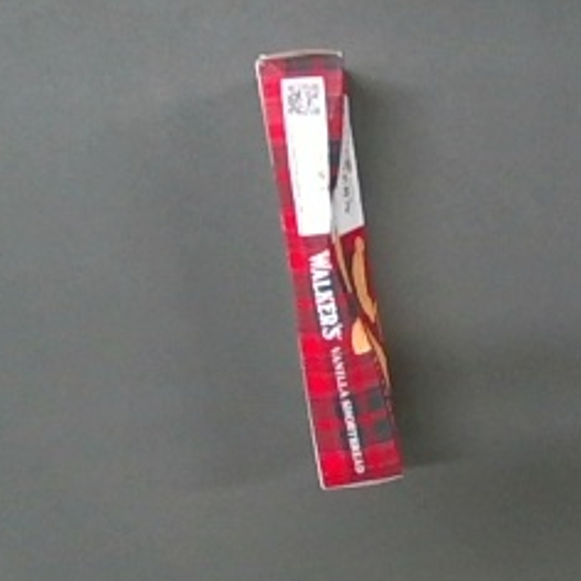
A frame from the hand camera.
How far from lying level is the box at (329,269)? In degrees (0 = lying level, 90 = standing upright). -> 12°
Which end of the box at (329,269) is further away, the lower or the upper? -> lower
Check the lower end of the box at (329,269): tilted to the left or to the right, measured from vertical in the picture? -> right
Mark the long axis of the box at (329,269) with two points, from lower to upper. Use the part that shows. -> (361,484) and (295,51)
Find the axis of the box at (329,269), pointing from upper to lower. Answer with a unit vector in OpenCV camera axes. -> x=0.16, y=0.93, z=0.33
